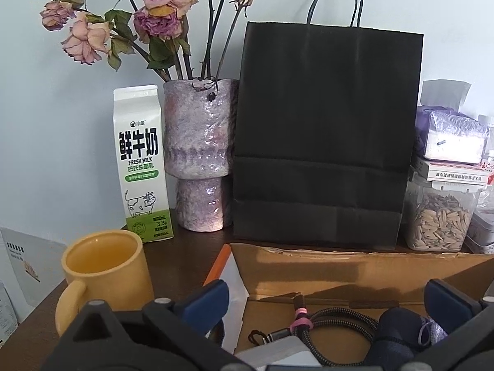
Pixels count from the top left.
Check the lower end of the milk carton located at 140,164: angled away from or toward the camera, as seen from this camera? Away from the camera
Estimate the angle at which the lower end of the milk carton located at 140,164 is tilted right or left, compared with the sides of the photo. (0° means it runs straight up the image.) Right by 5°
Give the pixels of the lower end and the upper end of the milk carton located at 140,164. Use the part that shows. 151,243 and 138,86
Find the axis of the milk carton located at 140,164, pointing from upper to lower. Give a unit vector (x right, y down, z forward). [0.03, 0.96, 0.27]
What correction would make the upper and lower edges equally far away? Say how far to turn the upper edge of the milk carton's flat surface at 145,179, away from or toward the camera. Turn it away from the camera by 14°
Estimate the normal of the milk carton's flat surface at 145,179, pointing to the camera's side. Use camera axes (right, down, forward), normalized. [0.40, 0.26, -0.88]
